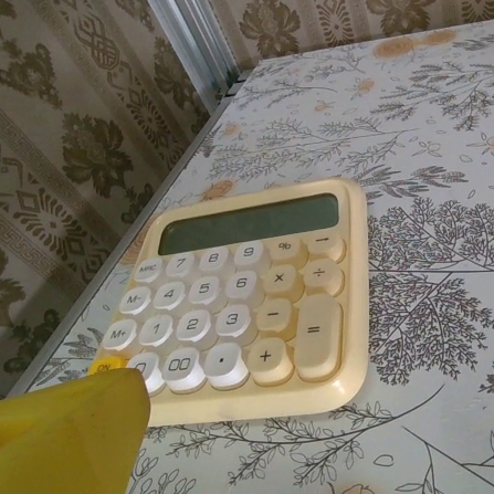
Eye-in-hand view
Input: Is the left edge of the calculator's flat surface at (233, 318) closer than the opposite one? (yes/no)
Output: No
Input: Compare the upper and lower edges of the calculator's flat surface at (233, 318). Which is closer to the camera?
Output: The lower edge
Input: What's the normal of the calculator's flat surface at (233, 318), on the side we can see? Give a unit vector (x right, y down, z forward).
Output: x=-0.39, y=-0.68, z=-0.62
